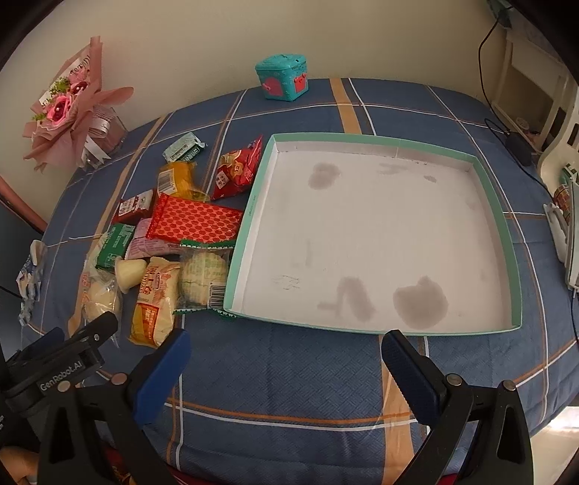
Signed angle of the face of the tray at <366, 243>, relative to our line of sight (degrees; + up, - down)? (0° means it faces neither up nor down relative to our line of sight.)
28
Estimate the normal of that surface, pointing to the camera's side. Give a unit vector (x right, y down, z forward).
x=-0.15, y=-0.47, z=-0.87
